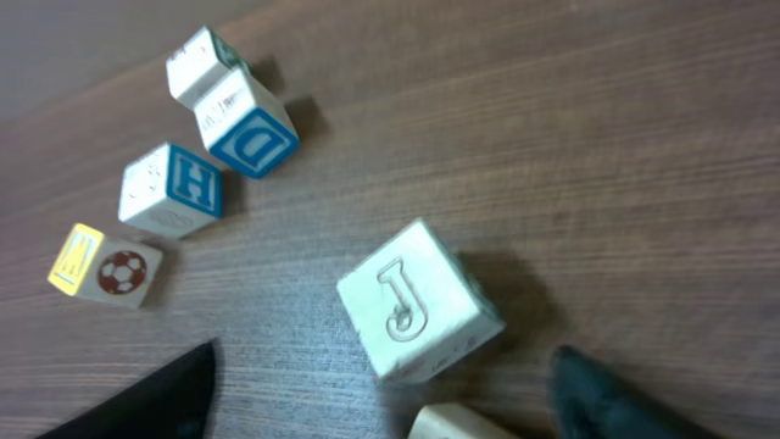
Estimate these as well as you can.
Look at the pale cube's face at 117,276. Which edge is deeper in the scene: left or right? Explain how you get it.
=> Normal (right, down, forward): [0.81, 0.23, -0.53]
Result: The right edge.
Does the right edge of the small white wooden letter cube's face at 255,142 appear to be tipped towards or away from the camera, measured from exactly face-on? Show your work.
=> Normal (right, down, forward): [0.41, 0.71, -0.57]
Result: Away from the camera.
